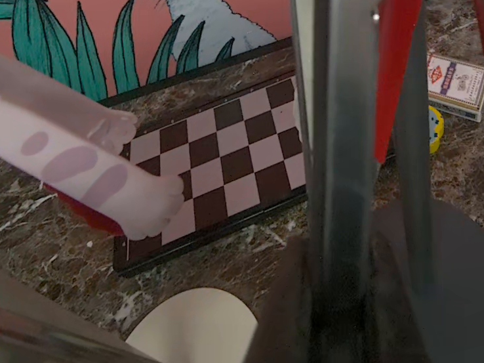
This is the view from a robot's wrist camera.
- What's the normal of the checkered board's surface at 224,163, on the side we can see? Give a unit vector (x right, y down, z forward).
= x=-0.30, y=-0.48, z=-0.83
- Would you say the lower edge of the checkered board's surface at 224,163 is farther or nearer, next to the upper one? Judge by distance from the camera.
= Nearer
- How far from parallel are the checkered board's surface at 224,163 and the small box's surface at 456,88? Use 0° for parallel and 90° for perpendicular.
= 1 degree
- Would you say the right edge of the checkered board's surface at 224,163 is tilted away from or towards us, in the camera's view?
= Towards us
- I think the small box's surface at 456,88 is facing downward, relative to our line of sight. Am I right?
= No
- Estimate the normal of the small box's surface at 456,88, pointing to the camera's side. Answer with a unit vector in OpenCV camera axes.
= x=-0.30, y=-0.46, z=-0.83
